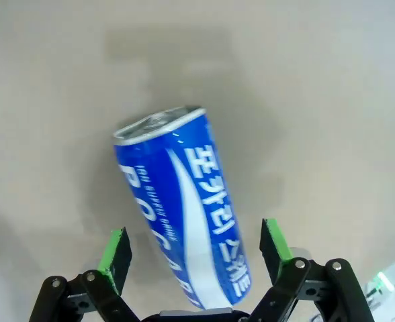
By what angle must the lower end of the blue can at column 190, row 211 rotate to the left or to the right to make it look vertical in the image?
Turn it left by 22°.

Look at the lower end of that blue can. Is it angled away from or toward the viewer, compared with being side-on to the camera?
Away.

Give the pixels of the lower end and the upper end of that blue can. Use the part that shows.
column 229, row 306 and column 152, row 114

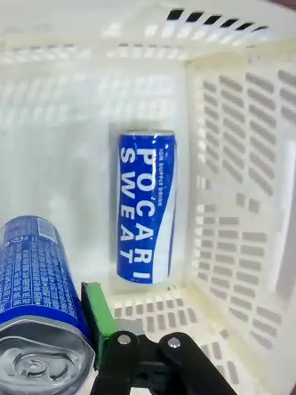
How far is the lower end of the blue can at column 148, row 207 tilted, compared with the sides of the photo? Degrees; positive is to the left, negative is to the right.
3

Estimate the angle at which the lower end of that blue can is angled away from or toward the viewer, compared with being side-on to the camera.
Away by 14°.

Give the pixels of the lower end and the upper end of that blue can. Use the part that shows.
column 142, row 283 and column 149, row 131

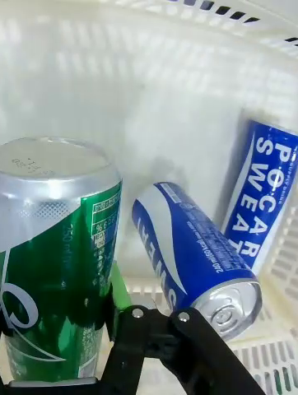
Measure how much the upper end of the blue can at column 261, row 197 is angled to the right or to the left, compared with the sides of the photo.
Right by 15°.

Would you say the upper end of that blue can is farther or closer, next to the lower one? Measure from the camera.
Closer.

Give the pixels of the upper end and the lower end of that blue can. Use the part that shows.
column 275, row 125 and column 238, row 267

